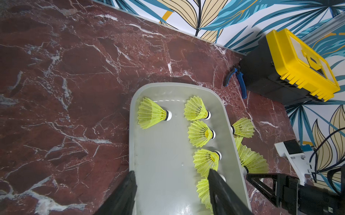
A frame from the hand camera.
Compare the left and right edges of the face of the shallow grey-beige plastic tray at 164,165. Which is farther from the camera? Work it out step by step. Normal (right, down, forward): [0.42, -0.30, -0.86]
Result: the right edge
